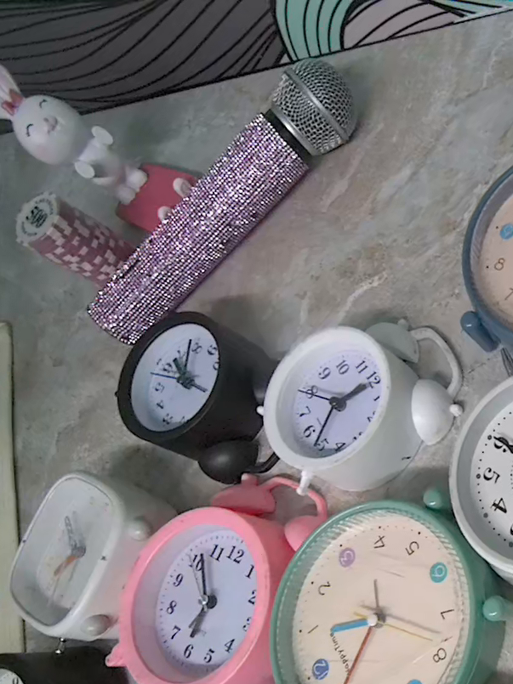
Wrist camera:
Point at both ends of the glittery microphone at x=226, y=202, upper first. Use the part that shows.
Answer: x=341, y=76 and x=108, y=332
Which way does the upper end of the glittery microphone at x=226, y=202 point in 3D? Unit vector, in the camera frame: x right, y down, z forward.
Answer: [0.65, -0.72, -0.25]
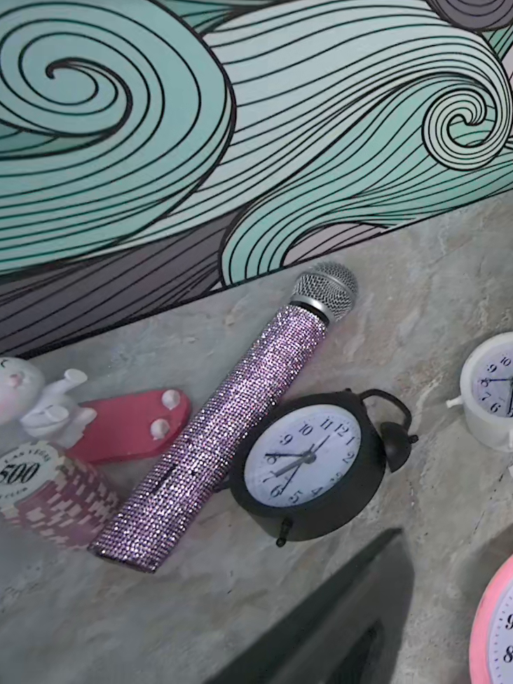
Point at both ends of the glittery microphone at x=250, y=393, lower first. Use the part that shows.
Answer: x=118, y=563 and x=347, y=268
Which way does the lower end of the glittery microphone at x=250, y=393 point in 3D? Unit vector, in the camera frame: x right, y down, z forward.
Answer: [-0.54, 0.78, -0.32]
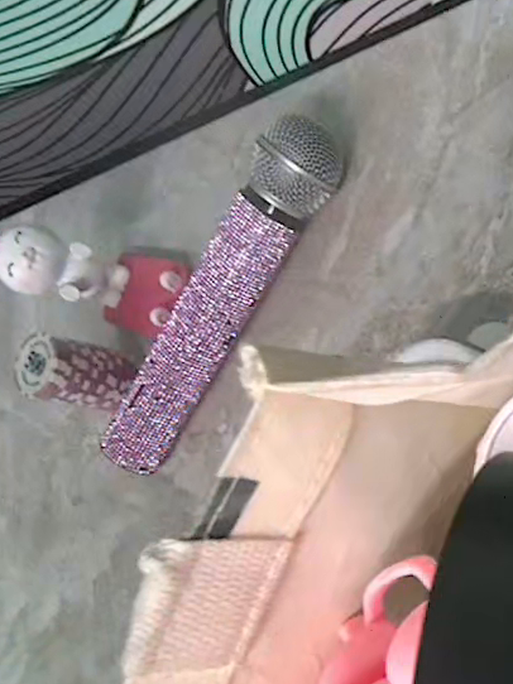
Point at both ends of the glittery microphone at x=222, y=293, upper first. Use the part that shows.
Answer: x=319, y=127 and x=120, y=466
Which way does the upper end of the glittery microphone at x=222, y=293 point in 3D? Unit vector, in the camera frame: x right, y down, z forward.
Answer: [0.48, -0.78, -0.39]
